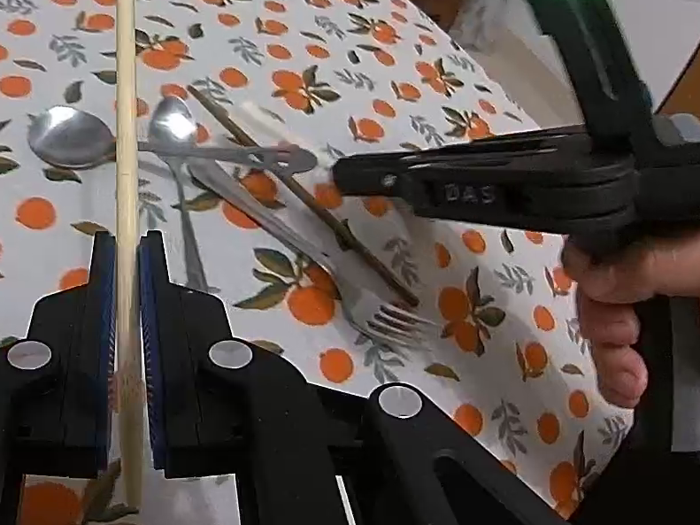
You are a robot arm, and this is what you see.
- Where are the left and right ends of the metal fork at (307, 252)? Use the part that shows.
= (194, 156) and (417, 347)
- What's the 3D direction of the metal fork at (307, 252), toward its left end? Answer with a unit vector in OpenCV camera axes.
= x=-0.76, y=-0.64, z=0.00
